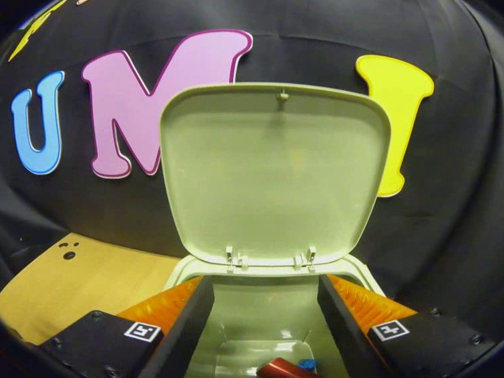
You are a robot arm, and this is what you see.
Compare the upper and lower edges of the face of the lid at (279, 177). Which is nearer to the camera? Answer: Upper.
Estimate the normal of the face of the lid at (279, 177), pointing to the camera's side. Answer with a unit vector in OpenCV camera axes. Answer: x=-0.04, y=0.45, z=-0.89
